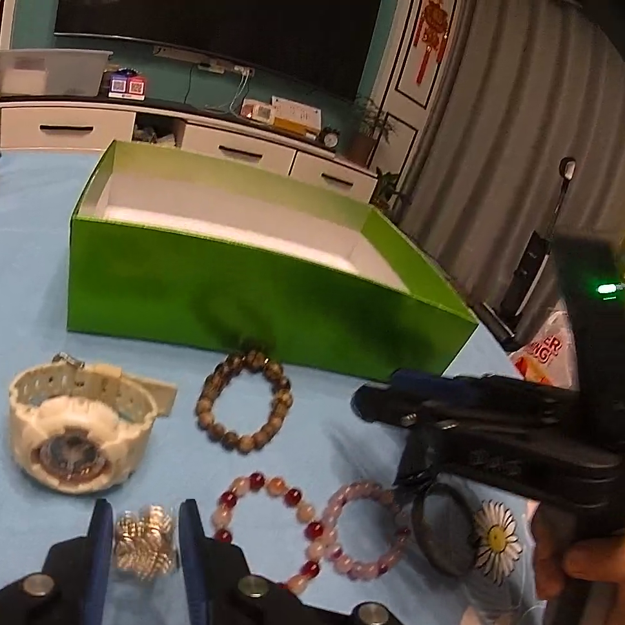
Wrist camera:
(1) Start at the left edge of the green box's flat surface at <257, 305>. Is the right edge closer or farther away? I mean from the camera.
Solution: Farther away
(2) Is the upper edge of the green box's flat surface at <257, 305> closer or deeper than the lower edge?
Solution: Closer
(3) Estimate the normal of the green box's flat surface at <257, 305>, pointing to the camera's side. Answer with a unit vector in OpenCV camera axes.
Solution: [0.27, 0.60, -0.76]
